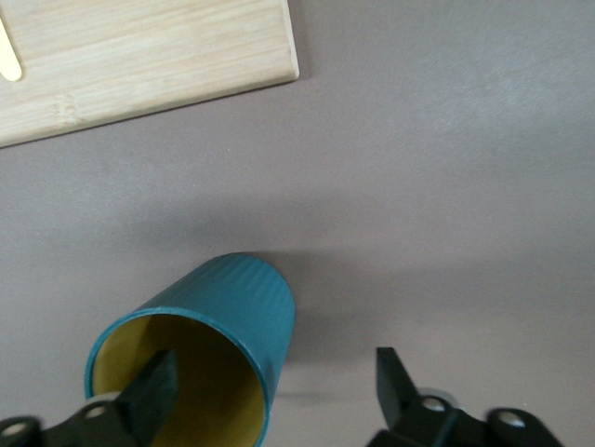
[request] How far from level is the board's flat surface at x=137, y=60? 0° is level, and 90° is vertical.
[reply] 4 deg
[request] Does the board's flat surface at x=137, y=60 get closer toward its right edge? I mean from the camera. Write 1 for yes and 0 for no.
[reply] 1
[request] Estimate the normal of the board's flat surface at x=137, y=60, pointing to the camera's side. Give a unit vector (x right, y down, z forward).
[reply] [-0.07, 0.23, -0.97]
